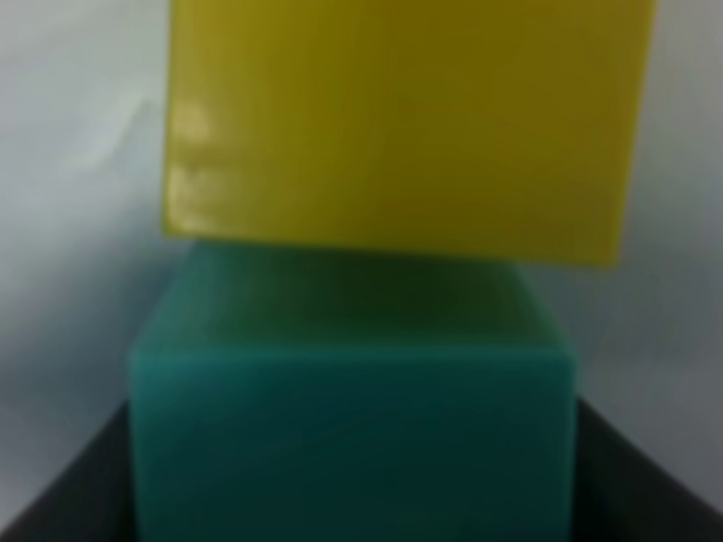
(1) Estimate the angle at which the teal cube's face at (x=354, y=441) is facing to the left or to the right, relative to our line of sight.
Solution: Right by 3 deg.
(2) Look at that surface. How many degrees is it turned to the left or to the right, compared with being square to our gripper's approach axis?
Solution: Left by 1 deg.
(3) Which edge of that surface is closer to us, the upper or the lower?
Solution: Upper.
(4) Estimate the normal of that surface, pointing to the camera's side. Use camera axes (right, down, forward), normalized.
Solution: (0.05, 0.28, -0.96)
